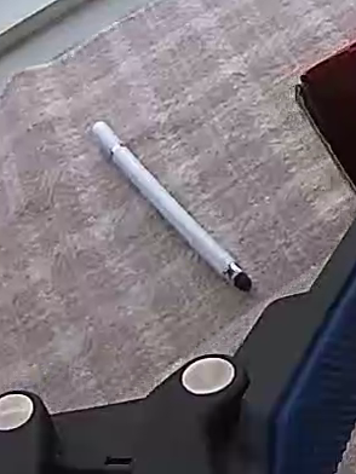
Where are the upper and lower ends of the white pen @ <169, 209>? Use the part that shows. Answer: <93, 125> and <250, 289>
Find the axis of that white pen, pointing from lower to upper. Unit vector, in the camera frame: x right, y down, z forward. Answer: (-0.57, -0.56, 0.60)
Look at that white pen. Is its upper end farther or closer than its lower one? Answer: farther
